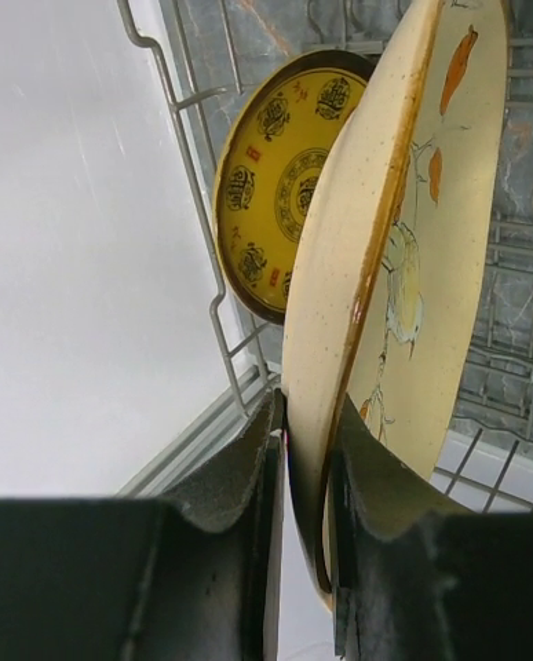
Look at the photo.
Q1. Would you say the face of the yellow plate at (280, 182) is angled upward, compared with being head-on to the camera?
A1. no

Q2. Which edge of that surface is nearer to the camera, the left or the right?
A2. the left edge

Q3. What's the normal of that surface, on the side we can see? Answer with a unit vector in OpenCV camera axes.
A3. (0.65, 0.36, -0.67)

